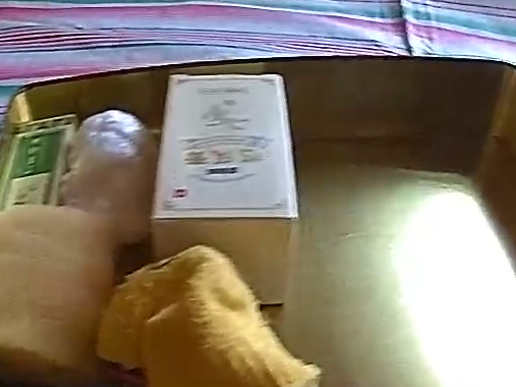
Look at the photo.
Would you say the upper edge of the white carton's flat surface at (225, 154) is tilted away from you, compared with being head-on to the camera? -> Yes.
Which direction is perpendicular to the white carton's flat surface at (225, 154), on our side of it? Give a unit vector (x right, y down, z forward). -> [0.02, -0.73, -0.68]
